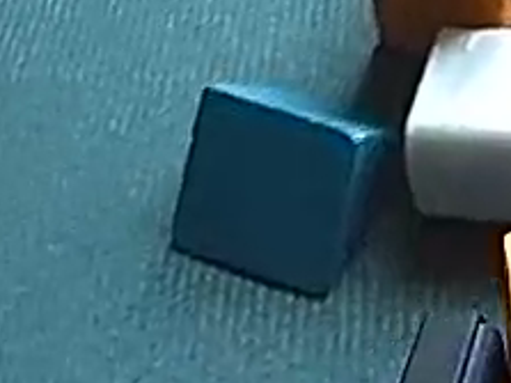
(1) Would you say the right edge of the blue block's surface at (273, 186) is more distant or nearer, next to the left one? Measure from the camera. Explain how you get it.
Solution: Normal (right, down, forward): [-0.43, 0.07, -0.90]
Result: Nearer
